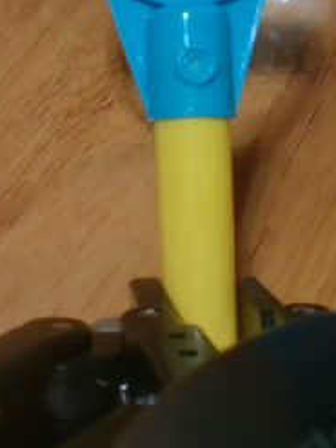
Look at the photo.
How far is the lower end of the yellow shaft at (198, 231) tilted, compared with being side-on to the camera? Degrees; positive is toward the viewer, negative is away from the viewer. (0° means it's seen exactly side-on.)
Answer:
-4
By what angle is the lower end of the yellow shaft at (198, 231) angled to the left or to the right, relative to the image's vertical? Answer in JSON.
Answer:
{"direction": "right", "degrees": 6}
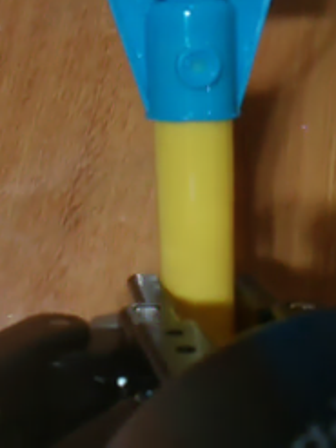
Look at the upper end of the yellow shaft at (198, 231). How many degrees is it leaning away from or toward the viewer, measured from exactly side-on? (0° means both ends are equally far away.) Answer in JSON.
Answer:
{"direction": "toward", "degrees": 16}
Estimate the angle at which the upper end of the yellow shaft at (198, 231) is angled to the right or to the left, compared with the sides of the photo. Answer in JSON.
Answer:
{"direction": "left", "degrees": 4}
